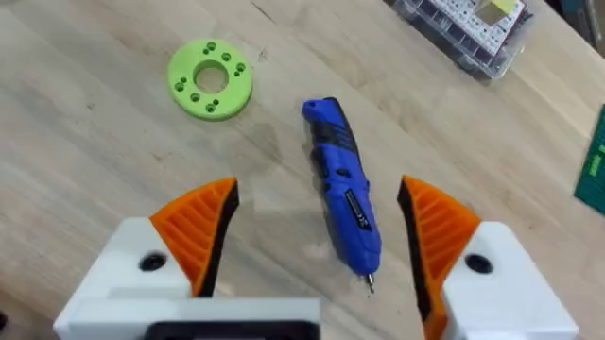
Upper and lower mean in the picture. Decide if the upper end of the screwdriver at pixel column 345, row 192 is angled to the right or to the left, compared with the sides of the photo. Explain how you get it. Ends: upper column 320, row 97; lower column 372, row 293
Result: to the left
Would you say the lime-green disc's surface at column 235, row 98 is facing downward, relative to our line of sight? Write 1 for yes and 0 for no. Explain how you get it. Normal (right, down, forward): [0.24, -0.07, -0.97]
Result: 0
